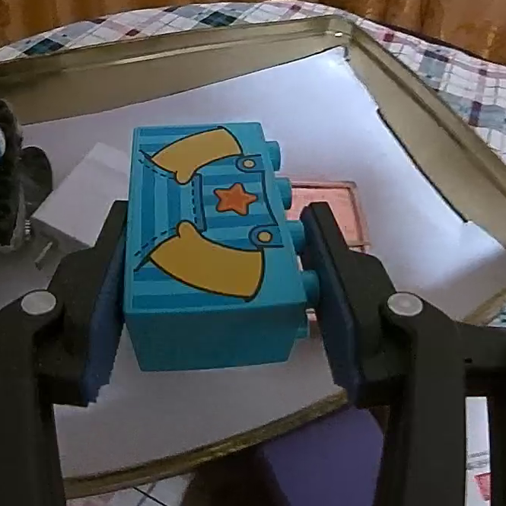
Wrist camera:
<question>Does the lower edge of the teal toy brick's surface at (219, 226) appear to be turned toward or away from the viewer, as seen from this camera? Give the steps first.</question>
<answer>Normal (right, down, forward): (0.05, -0.59, -0.80)
Result: Toward the viewer</answer>
